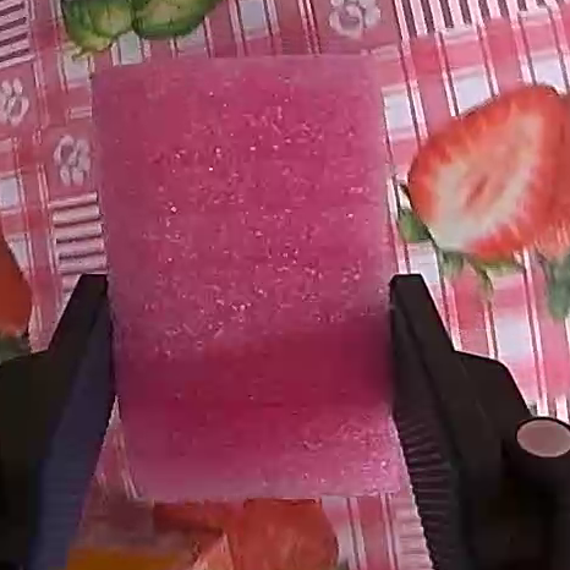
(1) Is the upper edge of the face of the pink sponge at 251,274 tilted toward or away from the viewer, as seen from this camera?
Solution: Toward.
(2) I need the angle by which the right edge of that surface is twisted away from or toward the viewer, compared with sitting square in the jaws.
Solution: 2 degrees toward.
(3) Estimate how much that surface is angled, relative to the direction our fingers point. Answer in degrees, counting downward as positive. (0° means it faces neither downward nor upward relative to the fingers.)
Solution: -17
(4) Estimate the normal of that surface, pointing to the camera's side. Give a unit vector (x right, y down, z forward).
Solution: x=0.02, y=0.21, z=-0.98
